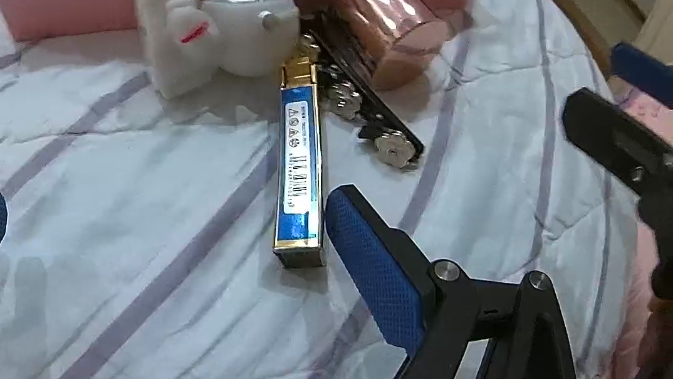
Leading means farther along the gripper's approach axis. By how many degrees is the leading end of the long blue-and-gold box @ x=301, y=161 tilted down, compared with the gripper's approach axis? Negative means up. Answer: -31
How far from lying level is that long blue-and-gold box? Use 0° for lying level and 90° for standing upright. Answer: 2°
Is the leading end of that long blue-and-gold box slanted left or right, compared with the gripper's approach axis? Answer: right
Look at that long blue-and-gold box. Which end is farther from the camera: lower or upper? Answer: the upper end
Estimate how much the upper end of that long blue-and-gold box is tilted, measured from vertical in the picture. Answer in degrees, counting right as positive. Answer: -1
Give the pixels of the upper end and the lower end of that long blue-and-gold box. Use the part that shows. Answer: x=296, y=55 and x=299, y=266
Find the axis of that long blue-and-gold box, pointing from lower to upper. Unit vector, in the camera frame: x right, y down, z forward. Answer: [-0.07, -0.88, 0.48]
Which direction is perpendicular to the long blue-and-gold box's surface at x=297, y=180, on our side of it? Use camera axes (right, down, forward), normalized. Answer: [0.07, -0.48, -0.87]
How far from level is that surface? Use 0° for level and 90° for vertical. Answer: 14°
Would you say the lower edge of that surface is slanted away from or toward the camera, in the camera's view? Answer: toward the camera
